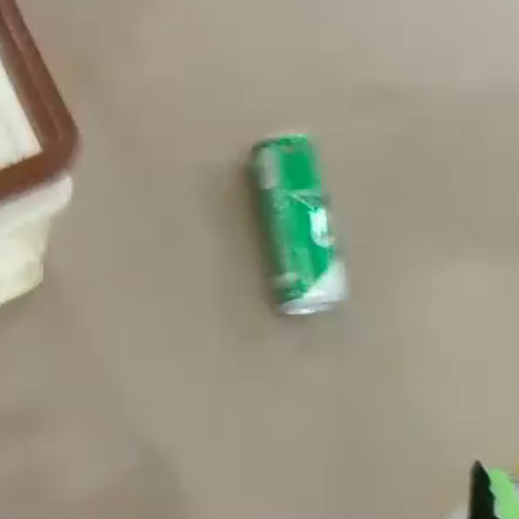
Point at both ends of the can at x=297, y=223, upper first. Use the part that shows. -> x=281, y=134 and x=313, y=312
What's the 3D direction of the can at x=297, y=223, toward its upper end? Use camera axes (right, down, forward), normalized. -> (-0.16, -0.96, 0.22)
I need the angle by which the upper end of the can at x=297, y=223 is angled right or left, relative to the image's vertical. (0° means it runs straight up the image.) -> left by 10°
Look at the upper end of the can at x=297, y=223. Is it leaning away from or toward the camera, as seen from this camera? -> away
